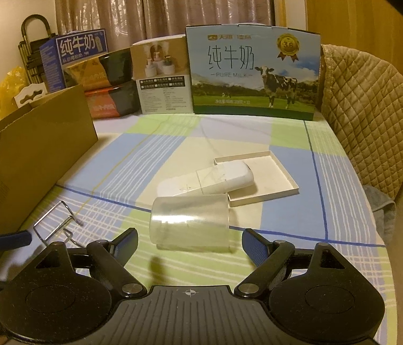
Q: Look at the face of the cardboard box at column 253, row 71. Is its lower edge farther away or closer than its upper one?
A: farther away
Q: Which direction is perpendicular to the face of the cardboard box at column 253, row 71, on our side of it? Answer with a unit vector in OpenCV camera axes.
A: x=-0.17, y=0.61, z=-0.77
